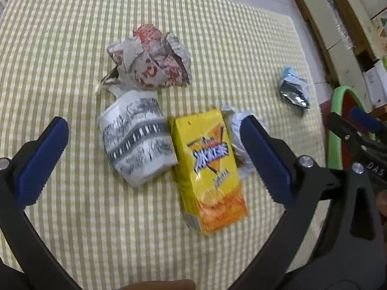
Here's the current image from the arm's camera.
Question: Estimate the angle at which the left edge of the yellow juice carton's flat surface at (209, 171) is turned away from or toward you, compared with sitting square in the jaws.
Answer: 13° toward.

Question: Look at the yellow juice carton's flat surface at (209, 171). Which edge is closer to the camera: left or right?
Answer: Left.

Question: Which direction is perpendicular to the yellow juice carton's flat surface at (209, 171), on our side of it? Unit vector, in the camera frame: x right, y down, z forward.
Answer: [0.41, -0.08, -0.91]

